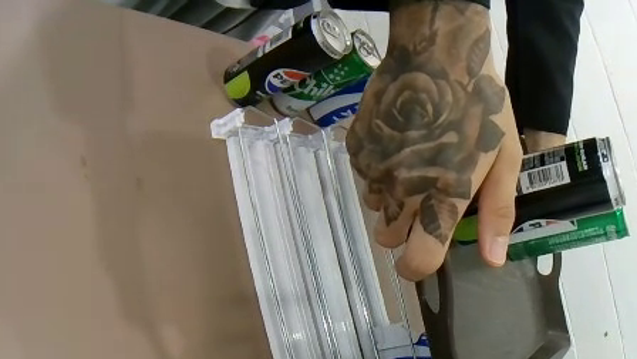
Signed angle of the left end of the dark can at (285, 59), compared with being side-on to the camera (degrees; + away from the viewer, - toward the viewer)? 31
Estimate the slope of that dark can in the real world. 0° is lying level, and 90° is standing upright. 87 deg
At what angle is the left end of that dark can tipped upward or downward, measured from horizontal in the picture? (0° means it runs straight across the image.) down by 31 deg
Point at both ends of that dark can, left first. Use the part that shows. (228, 96) and (345, 25)
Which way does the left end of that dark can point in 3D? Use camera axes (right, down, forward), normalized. [-0.76, 0.34, 0.55]
